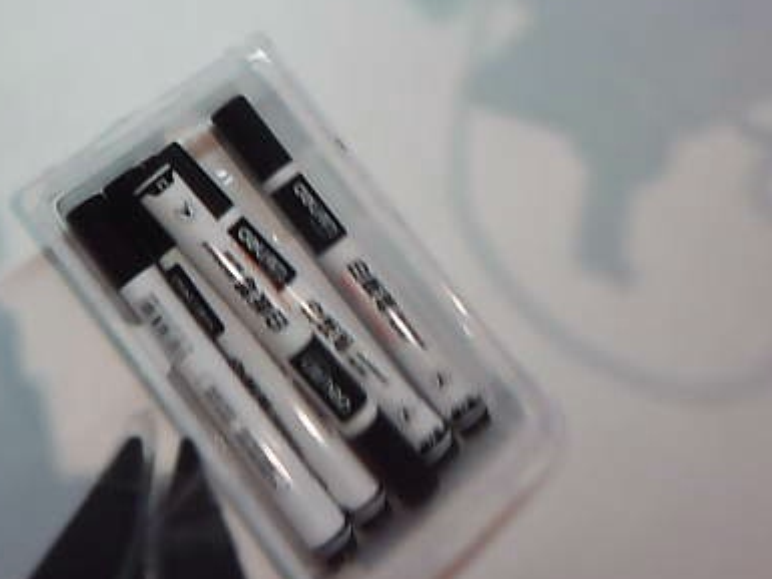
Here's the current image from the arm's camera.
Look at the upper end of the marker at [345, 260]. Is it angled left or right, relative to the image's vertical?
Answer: Left
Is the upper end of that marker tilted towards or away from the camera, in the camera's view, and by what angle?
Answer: 5 degrees towards
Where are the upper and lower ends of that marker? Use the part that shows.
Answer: [227, 103] and [474, 433]
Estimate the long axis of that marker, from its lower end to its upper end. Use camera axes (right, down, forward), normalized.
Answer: (-0.60, -0.79, -0.13)
